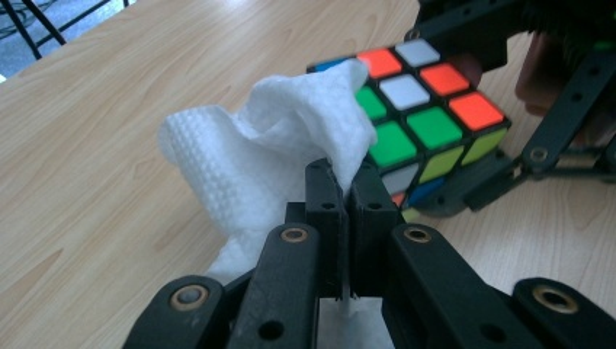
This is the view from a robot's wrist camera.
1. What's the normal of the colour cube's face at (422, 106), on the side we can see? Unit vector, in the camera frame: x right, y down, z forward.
x=-0.01, y=-0.56, z=-0.83
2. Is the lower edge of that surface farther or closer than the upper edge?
Closer.
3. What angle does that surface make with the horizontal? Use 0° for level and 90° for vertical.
2°.
